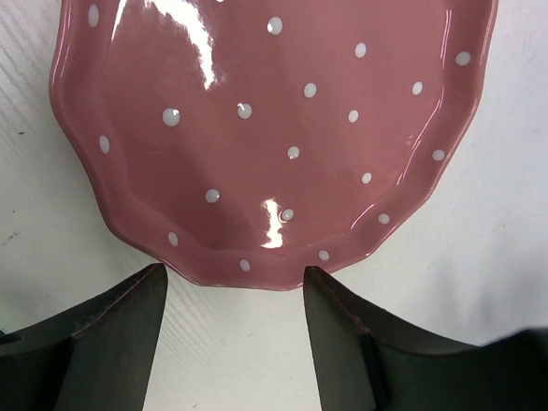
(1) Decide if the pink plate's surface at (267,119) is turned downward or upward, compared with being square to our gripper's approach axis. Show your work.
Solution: Normal (right, down, forward): (0.42, 0.41, -0.81)
Fingers: (-0.04, -0.73, 0.68)
Result: Up.
